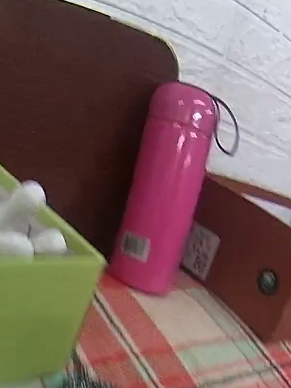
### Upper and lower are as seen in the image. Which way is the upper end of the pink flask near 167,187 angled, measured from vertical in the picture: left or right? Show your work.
Ends: upper 188,85; lower 140,290
Result: Right.

